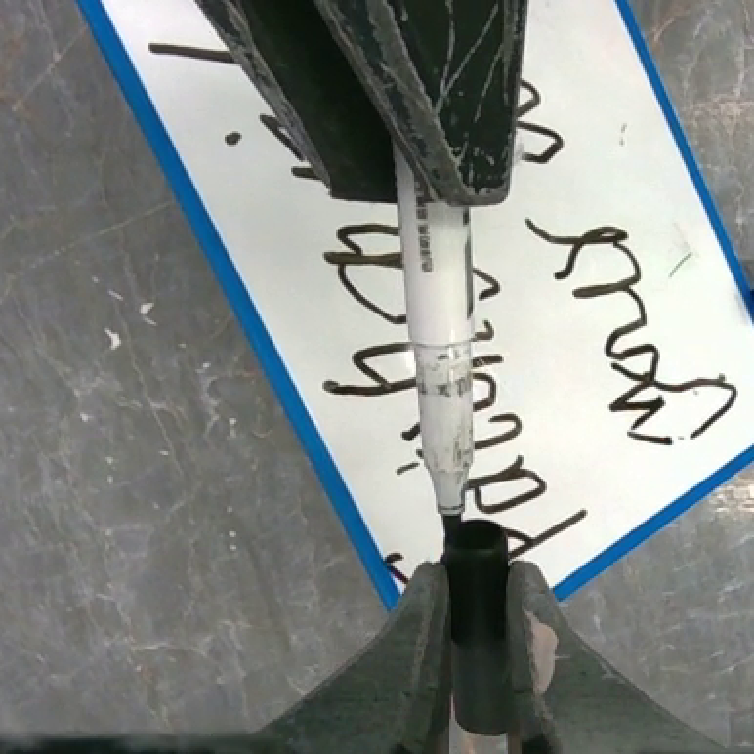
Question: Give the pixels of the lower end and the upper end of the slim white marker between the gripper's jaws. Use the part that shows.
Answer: [452, 516] and [430, 149]

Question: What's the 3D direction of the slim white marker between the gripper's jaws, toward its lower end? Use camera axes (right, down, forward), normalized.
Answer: x=0.08, y=0.94, z=0.33

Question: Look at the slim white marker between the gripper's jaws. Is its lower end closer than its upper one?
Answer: nope

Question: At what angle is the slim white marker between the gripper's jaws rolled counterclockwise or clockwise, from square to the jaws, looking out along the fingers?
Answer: 2° CCW

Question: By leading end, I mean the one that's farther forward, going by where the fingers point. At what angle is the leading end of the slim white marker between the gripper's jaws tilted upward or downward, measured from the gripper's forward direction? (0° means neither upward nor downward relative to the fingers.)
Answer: 65° up

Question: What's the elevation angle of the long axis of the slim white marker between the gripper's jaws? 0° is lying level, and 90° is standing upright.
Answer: 14°

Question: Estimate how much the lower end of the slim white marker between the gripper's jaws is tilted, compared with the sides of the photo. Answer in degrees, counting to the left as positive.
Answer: -3

